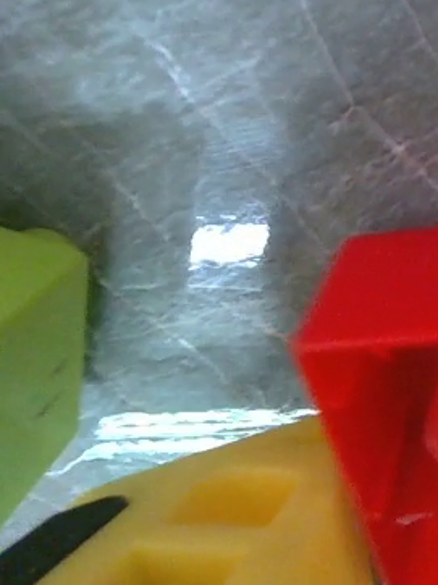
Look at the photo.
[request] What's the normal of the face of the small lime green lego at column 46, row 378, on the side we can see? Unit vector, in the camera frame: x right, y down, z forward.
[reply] x=0.93, y=0.29, z=-0.23
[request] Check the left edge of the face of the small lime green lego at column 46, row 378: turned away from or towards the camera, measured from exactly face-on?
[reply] towards the camera
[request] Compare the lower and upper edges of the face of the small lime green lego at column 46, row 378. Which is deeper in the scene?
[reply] the lower edge
